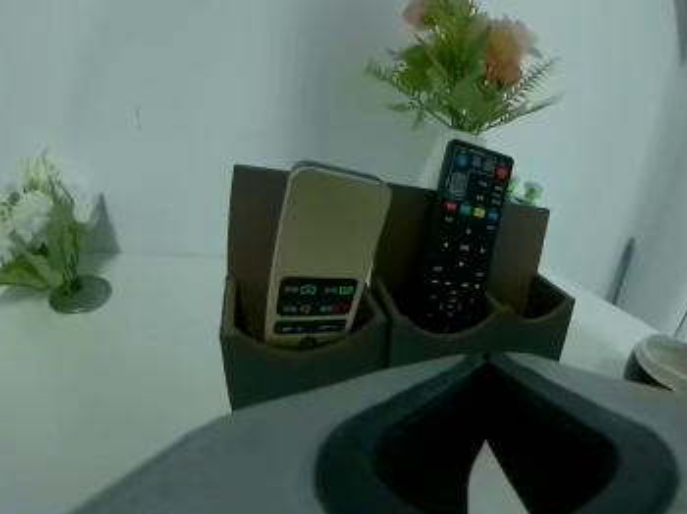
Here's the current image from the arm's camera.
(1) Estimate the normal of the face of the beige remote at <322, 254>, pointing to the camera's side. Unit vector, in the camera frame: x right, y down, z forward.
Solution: (0.22, 0.51, -0.83)
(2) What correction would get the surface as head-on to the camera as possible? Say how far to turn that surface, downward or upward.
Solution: turn it 31° up
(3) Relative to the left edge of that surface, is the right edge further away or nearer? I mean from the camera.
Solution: further away
